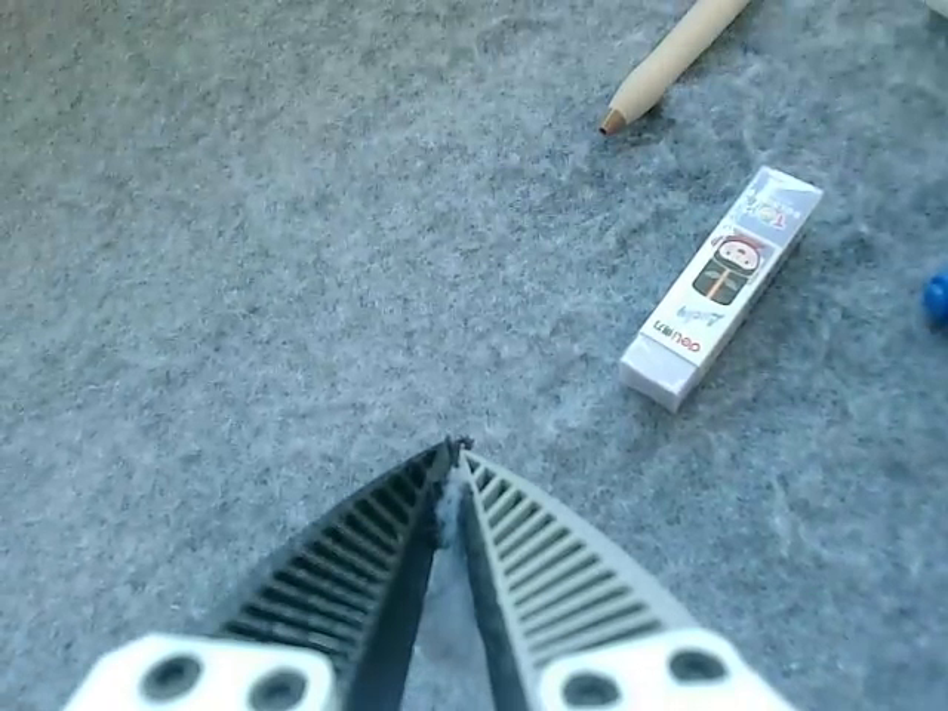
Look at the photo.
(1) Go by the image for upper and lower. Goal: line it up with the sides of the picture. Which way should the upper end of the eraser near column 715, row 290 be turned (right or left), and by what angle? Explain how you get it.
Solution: Ends: upper column 792, row 175; lower column 644, row 395
Result: turn it 34 degrees left
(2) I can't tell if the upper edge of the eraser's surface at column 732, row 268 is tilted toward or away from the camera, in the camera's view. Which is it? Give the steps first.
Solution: Normal (right, down, forward): [-0.19, -0.32, -0.93]
Result: away from the camera
